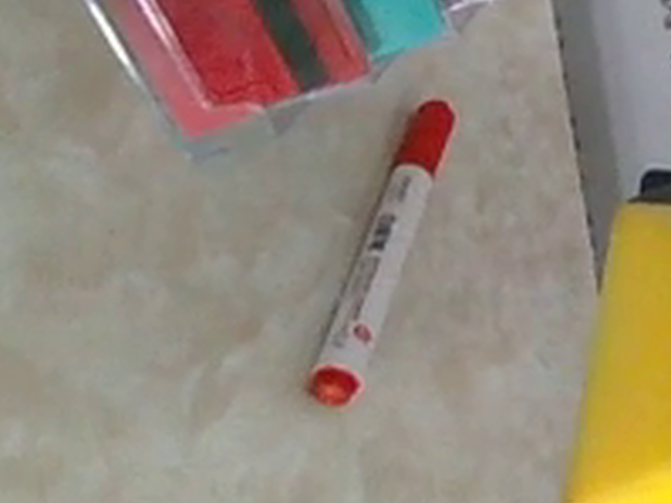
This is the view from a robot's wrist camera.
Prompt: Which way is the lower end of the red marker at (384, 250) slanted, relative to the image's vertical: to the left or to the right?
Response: To the left

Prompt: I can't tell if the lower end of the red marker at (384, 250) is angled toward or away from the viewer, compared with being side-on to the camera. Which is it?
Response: Toward the viewer

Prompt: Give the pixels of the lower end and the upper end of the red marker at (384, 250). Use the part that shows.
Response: (326, 403) and (440, 102)

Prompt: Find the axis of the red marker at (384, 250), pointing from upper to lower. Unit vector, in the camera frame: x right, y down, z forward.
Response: x=-0.28, y=0.73, z=-0.63

